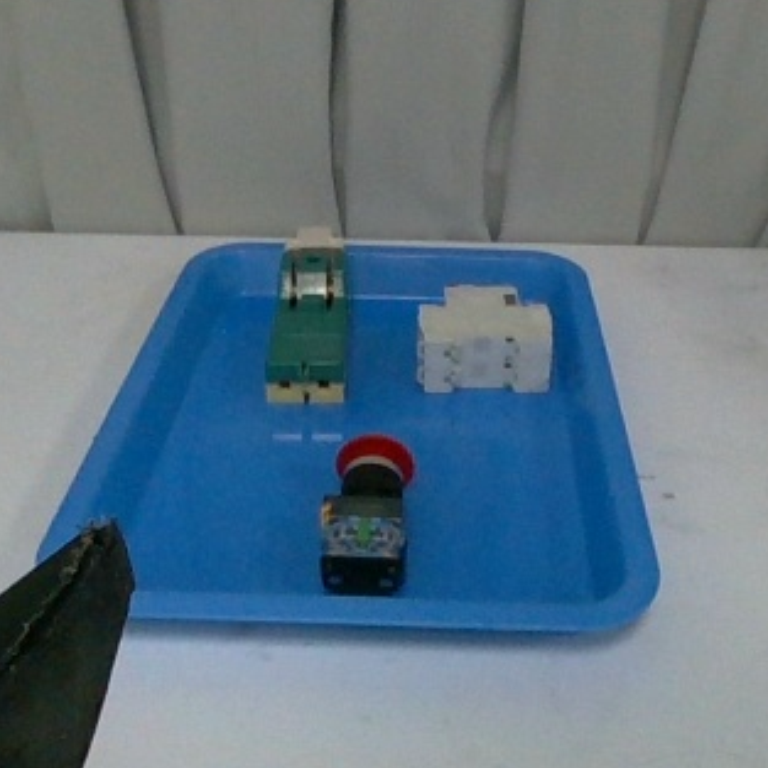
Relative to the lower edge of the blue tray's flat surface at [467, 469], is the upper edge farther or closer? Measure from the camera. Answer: Farther.
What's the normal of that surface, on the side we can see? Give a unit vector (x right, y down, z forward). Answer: (-0.01, -0.83, -0.55)
